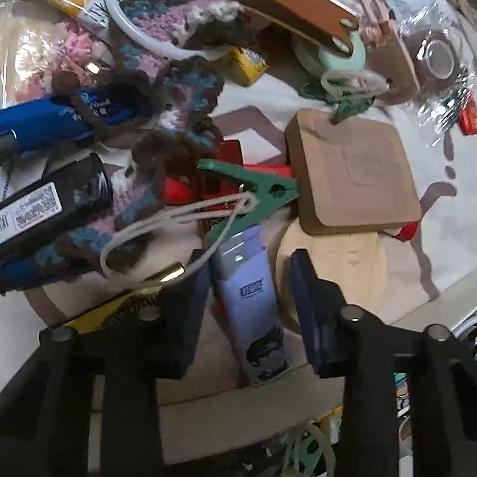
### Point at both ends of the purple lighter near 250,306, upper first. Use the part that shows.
234,229 and 268,382

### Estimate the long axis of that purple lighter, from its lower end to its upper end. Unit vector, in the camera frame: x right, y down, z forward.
x=-0.20, y=-0.96, z=-0.17

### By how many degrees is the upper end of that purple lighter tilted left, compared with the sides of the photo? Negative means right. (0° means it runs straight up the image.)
13

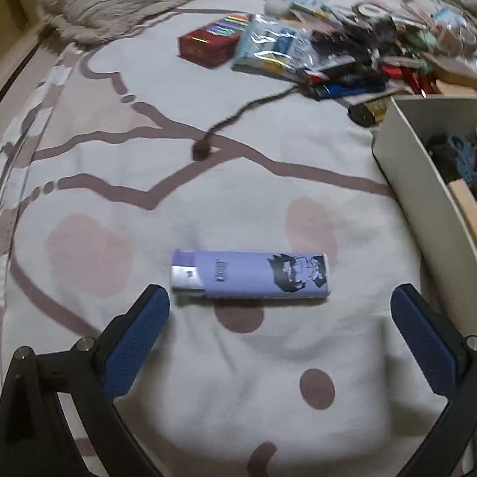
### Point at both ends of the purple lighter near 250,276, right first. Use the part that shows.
330,277 and 170,272

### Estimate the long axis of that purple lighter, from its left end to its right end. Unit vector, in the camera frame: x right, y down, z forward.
x=1.00, y=0.04, z=-0.03

